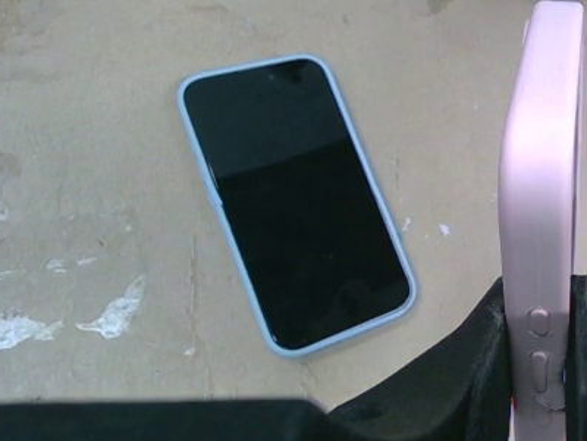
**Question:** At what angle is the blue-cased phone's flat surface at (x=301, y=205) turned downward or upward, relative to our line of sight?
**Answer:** Upward by 15°.

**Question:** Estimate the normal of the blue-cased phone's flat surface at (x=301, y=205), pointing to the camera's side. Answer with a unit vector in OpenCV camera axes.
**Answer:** x=0.04, y=-0.23, z=-0.97

